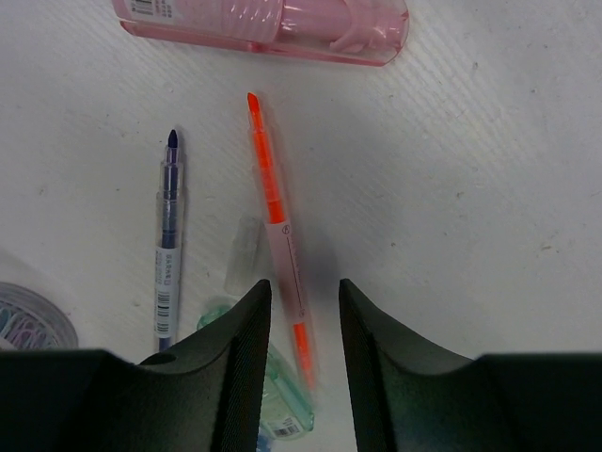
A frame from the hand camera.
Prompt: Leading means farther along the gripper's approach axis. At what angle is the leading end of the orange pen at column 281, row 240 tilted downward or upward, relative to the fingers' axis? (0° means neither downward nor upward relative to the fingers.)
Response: 68 degrees up

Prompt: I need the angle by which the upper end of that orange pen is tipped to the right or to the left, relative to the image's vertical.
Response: 12 degrees left

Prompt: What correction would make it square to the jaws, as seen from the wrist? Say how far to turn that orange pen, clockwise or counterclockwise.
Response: Turn it 9 degrees CW

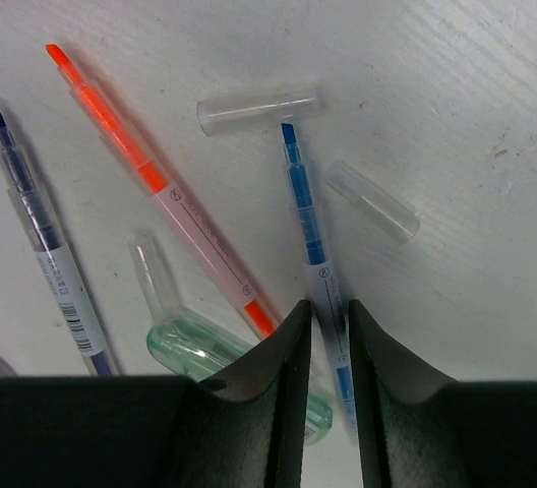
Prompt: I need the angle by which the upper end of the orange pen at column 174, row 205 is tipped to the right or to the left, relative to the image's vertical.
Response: 38 degrees left

